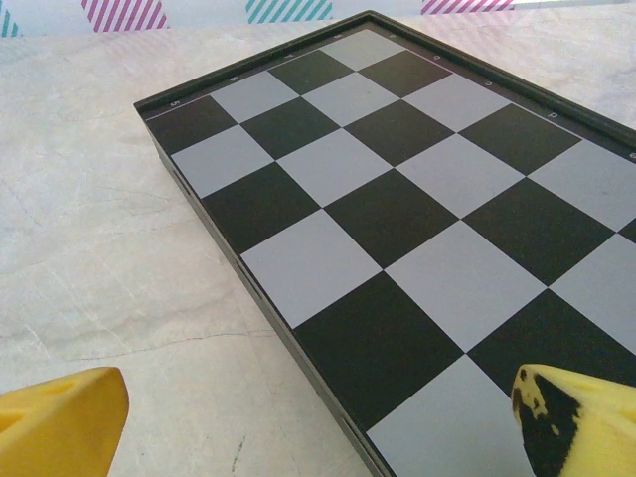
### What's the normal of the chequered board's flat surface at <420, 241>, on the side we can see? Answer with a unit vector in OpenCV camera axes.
[-0.08, -0.62, -0.78]

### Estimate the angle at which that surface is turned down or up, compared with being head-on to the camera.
38° up

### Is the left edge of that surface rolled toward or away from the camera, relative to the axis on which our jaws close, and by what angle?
4° away

